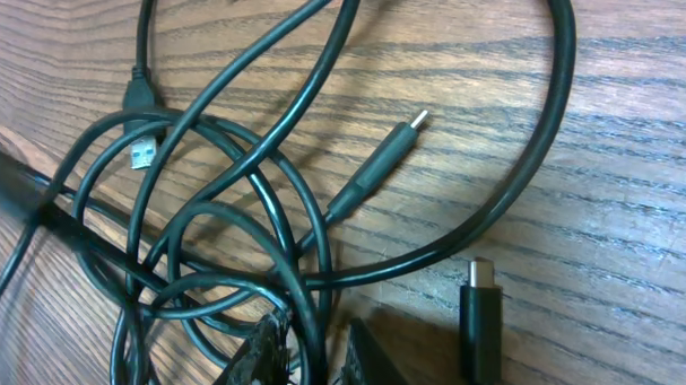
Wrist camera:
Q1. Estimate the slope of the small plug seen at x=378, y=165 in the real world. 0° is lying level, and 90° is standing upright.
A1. 0 degrees.

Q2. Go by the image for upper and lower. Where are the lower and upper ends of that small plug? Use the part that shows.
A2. x=333, y=217 and x=426, y=110

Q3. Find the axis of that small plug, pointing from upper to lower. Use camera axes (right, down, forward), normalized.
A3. [-0.65, 0.75, 0.14]

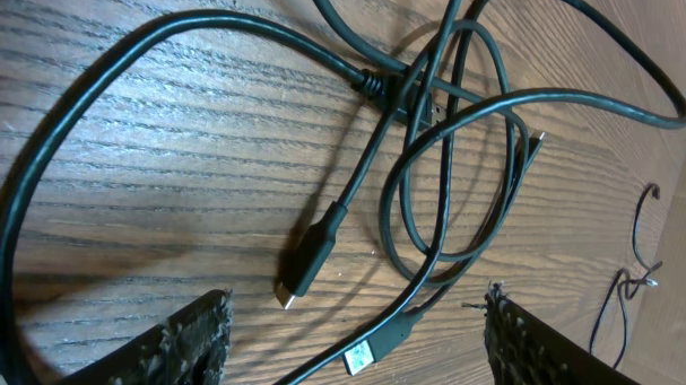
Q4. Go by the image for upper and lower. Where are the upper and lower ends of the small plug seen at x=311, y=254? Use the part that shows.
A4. x=340, y=204 and x=281, y=307

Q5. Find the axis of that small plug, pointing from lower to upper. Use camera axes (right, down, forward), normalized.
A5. [0.50, -0.86, -0.06]

